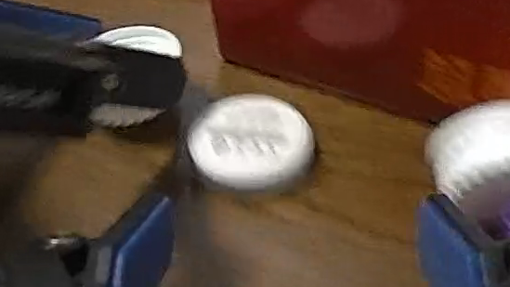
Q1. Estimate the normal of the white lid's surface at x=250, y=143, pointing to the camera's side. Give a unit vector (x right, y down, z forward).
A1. [-0.10, -0.70, -0.71]

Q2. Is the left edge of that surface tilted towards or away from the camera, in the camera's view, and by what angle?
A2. away by 9°

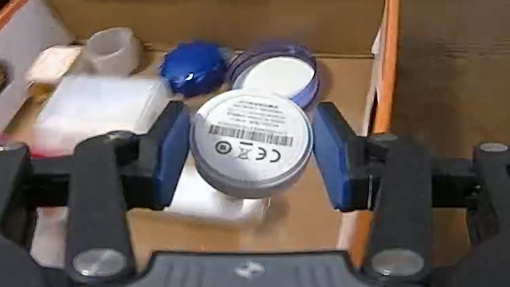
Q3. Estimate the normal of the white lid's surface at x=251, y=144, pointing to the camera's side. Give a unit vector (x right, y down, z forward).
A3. [0.05, -0.55, -0.83]

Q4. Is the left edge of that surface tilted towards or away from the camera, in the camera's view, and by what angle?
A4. towards by 3°

